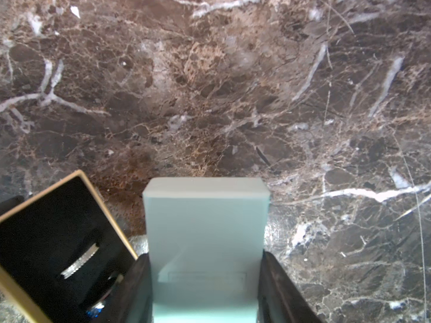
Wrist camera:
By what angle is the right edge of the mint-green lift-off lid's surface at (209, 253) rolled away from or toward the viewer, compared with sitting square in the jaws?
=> 1° away from the viewer
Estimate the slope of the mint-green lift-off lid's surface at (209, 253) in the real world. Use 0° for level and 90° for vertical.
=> 6°
